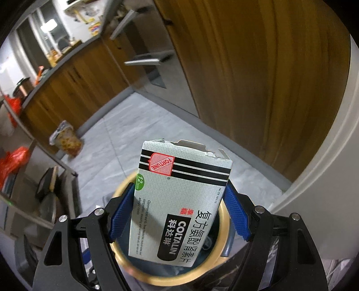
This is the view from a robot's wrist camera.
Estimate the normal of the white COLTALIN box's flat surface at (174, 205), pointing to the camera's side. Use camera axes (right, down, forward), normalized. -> [0.00, 0.05, -1.00]
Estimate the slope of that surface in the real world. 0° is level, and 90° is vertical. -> 46 degrees.
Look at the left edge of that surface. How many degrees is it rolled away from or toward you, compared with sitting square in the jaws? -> 0 degrees.
